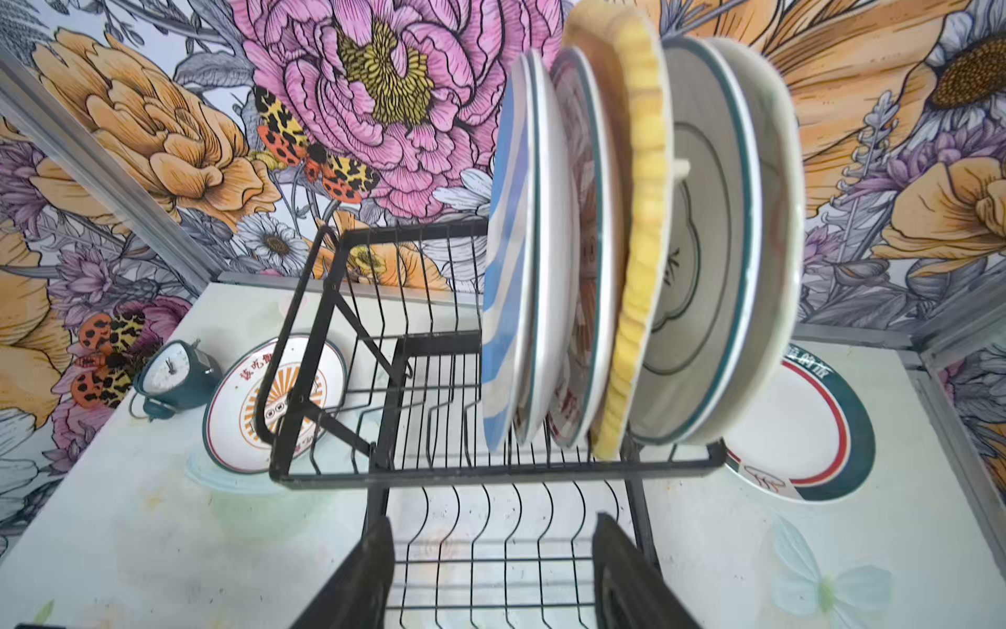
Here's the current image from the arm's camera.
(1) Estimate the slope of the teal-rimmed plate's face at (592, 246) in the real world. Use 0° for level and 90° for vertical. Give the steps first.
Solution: Normal (right, down, forward): x=-1.00, y=0.03, z=-0.06
Up: x=-0.06, y=-0.59, z=-0.80
Result: 85 degrees
